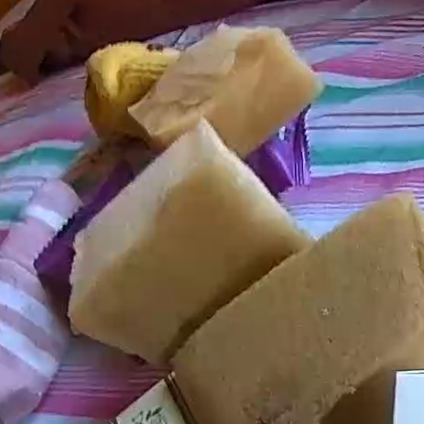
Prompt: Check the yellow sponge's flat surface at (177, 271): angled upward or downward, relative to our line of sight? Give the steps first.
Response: Normal (right, down, forward): x=0.38, y=0.51, z=-0.78
Result: downward

